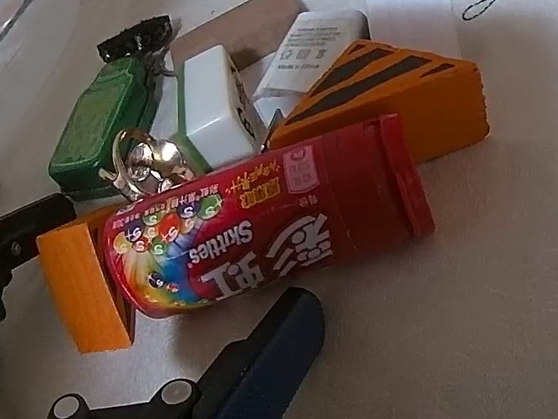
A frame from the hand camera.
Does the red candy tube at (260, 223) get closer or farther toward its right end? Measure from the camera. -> closer
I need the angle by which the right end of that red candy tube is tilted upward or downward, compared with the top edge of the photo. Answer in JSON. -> {"direction": "up", "degrees": 20}
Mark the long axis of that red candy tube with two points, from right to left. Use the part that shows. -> (416, 168) and (110, 280)
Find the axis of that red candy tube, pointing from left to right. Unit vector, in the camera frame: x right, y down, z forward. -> x=0.90, y=-0.32, z=-0.29
